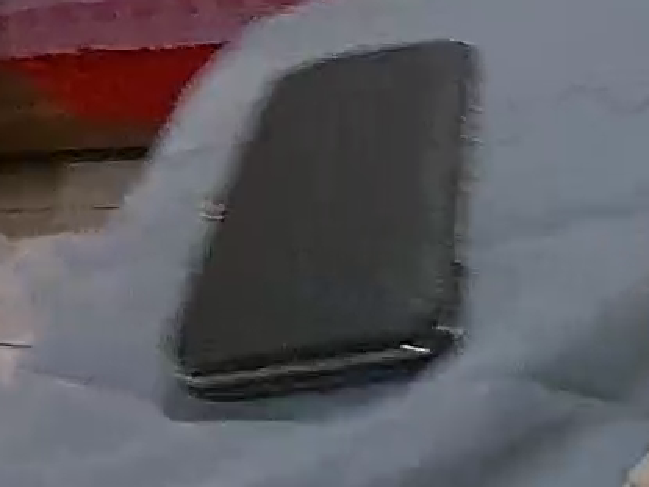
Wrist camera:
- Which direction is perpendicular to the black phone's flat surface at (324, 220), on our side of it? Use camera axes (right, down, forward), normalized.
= x=-0.27, y=-0.77, z=-0.58
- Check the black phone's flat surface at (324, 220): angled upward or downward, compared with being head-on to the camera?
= Upward.
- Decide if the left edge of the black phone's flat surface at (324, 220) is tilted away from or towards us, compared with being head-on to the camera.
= Away from us.
